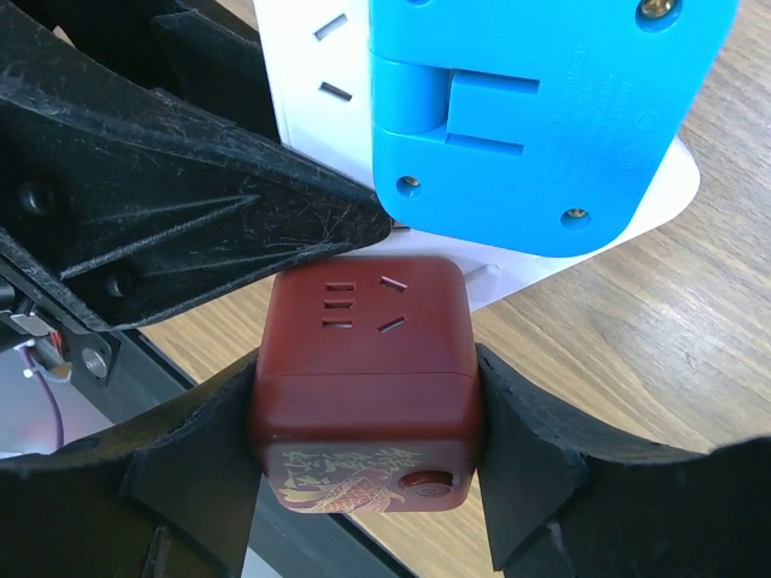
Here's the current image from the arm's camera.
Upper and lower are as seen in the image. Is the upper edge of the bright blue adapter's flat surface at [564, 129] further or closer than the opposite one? closer
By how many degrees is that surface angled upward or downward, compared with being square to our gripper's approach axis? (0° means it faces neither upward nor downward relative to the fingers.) 1° down
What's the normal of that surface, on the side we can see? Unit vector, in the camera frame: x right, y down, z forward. (-0.25, 0.75, -0.61)
